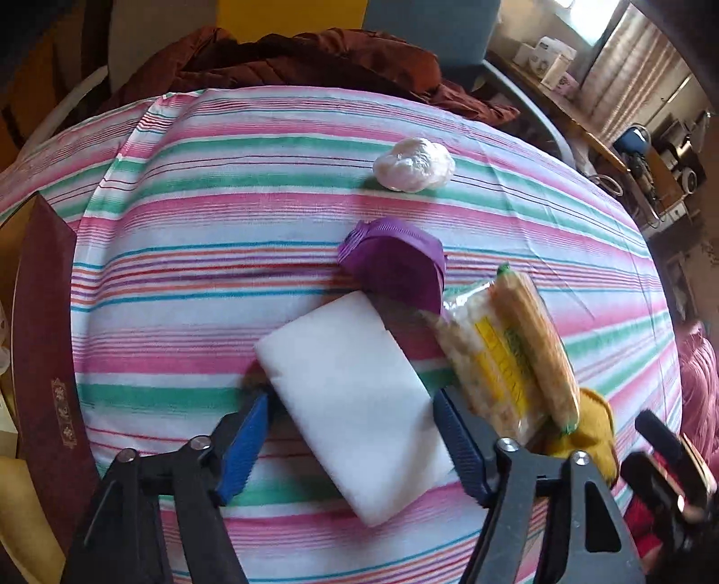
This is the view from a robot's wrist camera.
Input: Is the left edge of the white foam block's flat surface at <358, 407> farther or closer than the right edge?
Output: Closer
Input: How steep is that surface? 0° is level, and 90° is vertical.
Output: 2 degrees
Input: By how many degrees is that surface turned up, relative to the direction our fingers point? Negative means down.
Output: 34
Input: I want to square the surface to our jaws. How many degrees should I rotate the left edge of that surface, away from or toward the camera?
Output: Turn it away from the camera by 10 degrees
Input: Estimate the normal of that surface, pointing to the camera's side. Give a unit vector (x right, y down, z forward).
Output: [0.20, -0.39, -0.90]
